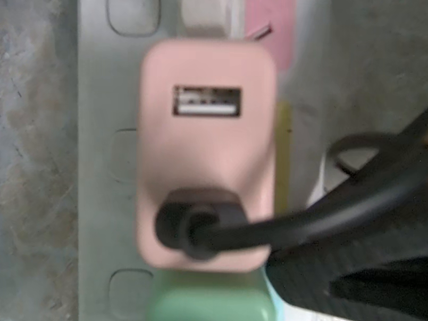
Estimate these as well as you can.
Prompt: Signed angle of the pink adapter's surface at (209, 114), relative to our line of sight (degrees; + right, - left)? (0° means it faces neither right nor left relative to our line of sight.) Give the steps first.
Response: Normal (right, down, forward): x=0.04, y=0.05, z=-1.00
Result: 1

